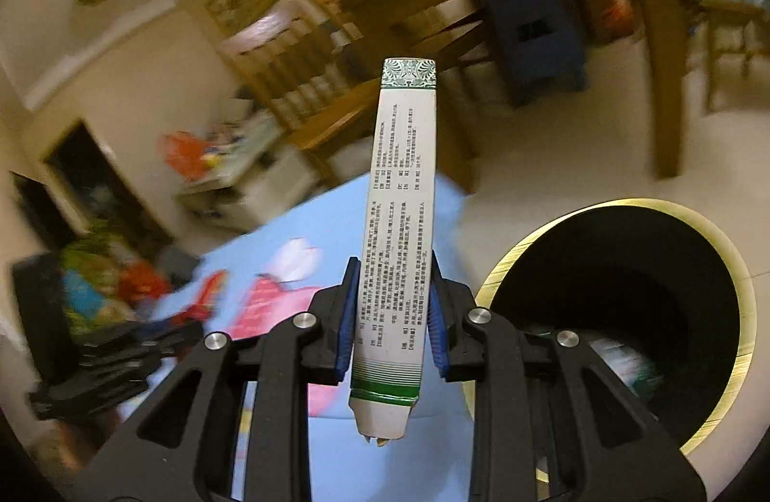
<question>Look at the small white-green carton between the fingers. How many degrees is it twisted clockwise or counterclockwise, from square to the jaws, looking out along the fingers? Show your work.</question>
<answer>Ends: upper 409,58; lower 381,439
Axis, lower to upper (right, down, forward): [0.08, -0.98, 0.16]
Fingers: [0.01, -0.46, 0.89]
Result: 5 deg CW</answer>
